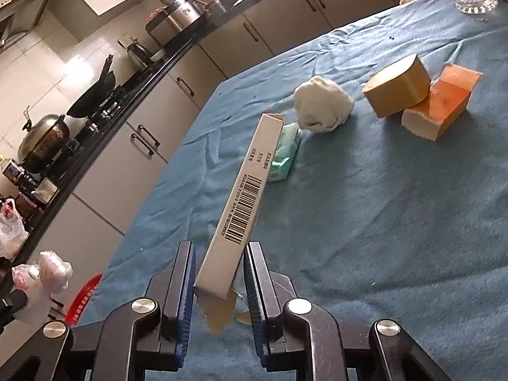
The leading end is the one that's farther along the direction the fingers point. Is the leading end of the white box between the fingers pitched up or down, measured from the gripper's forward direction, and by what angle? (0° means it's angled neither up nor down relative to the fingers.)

Up by 36 degrees.

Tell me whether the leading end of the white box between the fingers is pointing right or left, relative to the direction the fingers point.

Right.

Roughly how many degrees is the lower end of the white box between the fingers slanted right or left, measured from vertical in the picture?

Left by 20 degrees.

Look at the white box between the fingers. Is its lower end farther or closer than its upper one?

Closer.

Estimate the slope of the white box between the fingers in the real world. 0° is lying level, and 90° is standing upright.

1 degree.

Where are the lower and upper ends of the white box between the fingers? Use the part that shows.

(209, 295) and (277, 114)

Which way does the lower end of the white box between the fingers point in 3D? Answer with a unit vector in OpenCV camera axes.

[-0.27, 0.76, -0.59]

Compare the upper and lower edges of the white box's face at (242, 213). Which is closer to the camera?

The lower edge.

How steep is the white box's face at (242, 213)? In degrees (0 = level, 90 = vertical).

40 degrees.

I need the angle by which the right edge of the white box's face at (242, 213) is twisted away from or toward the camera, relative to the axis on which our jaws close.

0 degrees.

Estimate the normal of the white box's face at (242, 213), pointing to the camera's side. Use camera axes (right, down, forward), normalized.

[0.11, -0.58, -0.80]

